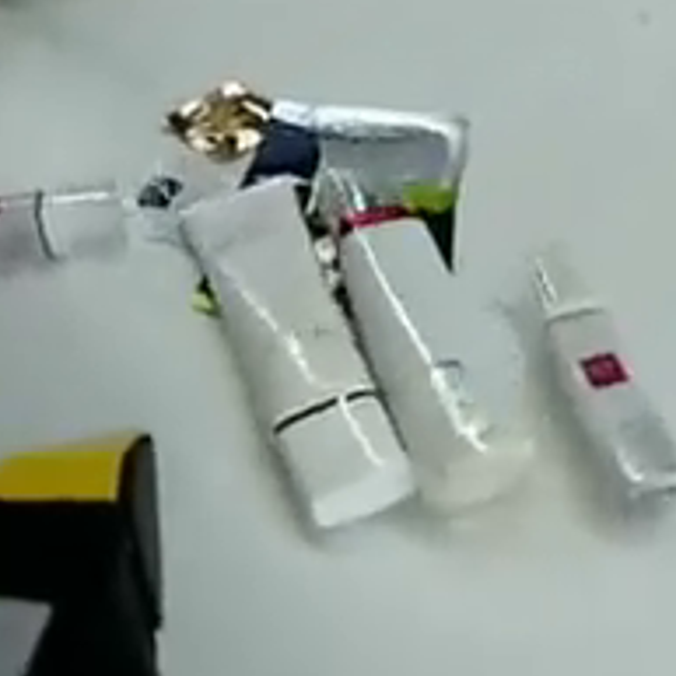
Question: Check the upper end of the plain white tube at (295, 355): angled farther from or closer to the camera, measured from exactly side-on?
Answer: farther from the camera

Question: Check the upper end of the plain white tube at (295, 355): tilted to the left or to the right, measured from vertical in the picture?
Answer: to the left

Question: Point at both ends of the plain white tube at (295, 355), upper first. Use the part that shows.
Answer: (229, 191) and (370, 513)

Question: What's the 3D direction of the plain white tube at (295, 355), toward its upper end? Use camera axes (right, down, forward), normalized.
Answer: [-0.33, -0.66, 0.68]

